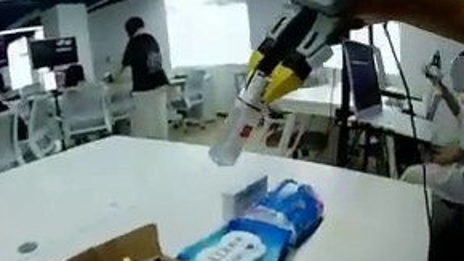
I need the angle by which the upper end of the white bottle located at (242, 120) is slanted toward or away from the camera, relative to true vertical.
0°

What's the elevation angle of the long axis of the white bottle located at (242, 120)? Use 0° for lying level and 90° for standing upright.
64°

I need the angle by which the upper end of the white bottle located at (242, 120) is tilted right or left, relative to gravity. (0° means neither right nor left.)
26° right

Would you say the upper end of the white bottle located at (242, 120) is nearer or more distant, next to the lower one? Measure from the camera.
nearer

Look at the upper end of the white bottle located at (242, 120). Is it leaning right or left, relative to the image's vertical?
right

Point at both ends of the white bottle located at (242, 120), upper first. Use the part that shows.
(262, 75) and (221, 165)

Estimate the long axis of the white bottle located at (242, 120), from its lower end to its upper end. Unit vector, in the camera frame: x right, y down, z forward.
x=0.42, y=-0.89, z=-0.20

